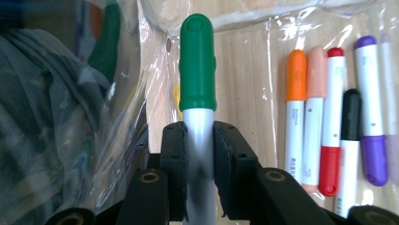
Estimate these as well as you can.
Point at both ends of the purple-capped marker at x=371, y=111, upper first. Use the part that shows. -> x=365, y=36 and x=377, y=185
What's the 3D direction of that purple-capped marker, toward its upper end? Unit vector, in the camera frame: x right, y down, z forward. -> (-0.10, -0.99, 0.03)
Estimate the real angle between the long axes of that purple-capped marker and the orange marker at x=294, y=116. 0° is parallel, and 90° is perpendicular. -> 7 deg
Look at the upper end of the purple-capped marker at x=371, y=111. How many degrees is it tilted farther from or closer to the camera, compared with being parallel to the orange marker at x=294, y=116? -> 3 deg closer
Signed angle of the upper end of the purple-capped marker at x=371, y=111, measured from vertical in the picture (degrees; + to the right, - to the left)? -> -5
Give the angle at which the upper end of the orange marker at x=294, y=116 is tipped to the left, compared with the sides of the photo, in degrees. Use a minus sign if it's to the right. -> -2
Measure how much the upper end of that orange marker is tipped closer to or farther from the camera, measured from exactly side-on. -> 0 deg
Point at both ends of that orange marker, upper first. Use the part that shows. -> x=297, y=50 and x=291, y=181
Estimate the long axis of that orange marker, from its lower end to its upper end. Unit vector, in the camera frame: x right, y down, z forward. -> (0.02, -1.00, 0.01)
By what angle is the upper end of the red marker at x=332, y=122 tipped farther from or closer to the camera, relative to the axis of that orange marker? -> 1 deg farther
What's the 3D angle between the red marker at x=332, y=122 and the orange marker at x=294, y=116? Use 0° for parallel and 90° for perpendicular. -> 1 deg
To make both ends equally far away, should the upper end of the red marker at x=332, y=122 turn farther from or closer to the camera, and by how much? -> 0 deg
